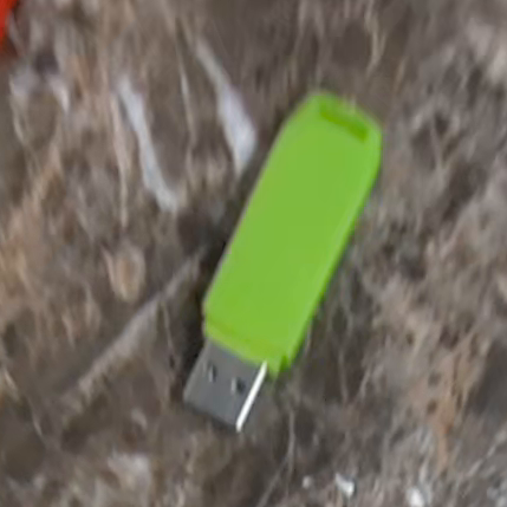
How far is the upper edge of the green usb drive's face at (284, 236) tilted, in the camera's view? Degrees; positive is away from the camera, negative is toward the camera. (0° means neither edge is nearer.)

23

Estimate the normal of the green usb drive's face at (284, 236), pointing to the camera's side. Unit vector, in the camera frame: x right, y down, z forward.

x=-0.03, y=-0.38, z=-0.93

